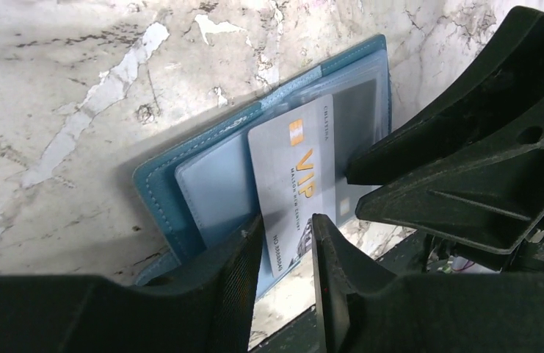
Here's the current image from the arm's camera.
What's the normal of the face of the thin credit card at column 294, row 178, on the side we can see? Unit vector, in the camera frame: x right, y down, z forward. [0.64, 0.30, -0.71]
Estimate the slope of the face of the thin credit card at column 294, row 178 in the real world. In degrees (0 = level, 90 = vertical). 0°
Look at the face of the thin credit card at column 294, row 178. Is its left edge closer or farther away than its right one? closer
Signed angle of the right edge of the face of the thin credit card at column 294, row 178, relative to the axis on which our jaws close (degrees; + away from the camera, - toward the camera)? 44
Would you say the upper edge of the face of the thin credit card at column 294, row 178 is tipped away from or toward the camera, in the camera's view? toward the camera
